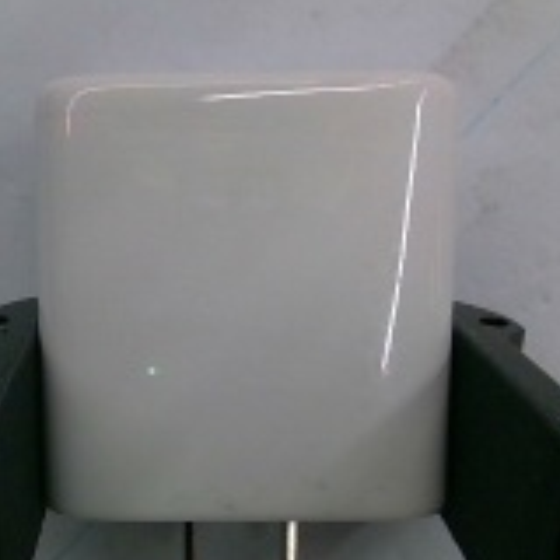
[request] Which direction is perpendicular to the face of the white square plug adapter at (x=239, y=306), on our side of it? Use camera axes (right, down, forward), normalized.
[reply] [0.10, 0.04, -0.99]
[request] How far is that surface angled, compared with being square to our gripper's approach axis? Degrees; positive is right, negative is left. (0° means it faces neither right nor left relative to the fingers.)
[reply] -3
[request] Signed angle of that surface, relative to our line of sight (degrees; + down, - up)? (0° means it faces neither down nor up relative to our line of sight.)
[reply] 4
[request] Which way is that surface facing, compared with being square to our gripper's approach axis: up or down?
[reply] Up.
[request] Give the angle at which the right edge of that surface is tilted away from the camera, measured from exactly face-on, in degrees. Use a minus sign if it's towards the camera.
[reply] 3
